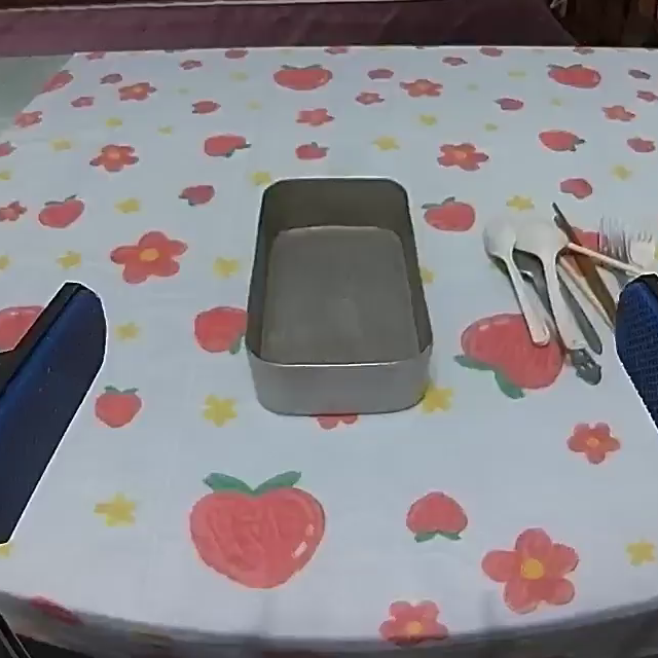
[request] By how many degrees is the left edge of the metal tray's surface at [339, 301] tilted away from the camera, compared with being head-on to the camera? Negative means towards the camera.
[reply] 1
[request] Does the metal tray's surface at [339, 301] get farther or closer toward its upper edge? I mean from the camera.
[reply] Farther
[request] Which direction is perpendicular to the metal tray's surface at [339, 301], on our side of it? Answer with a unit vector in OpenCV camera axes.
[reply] (-0.02, -0.66, -0.75)
